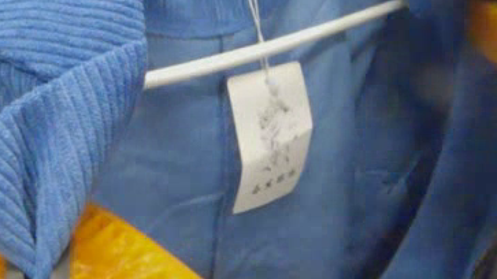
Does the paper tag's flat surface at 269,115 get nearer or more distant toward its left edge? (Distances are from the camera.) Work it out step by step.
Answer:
Normal (right, down, forward): [0.52, 0.00, -0.85]
Result: Nearer.
